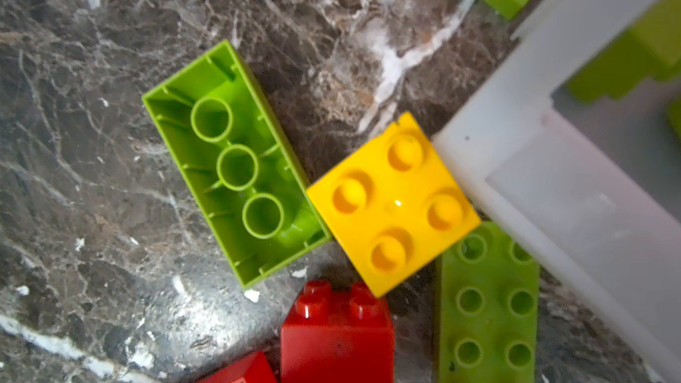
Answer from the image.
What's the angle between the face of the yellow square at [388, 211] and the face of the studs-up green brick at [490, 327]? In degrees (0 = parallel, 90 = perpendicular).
1°
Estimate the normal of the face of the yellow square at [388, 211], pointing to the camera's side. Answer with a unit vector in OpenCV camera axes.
[-0.05, -0.02, -1.00]
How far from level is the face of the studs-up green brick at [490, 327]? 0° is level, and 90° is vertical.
1°
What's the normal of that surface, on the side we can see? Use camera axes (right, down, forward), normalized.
[-0.06, -0.03, -1.00]
